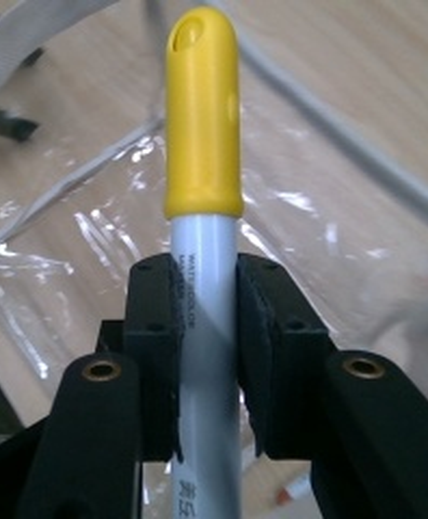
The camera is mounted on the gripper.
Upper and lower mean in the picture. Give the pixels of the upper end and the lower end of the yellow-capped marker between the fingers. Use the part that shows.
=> (x=205, y=7) and (x=203, y=217)
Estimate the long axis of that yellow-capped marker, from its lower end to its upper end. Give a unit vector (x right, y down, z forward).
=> [0.01, -0.99, 0.13]
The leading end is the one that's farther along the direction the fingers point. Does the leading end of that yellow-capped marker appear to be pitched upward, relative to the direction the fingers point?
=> yep
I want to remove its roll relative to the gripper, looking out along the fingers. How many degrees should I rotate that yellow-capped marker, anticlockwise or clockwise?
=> turn it anticlockwise by 1 deg
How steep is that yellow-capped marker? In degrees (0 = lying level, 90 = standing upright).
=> 12 deg
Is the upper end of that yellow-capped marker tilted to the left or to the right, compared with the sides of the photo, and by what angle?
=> to the right by 1 deg
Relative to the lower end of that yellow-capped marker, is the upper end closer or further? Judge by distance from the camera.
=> further
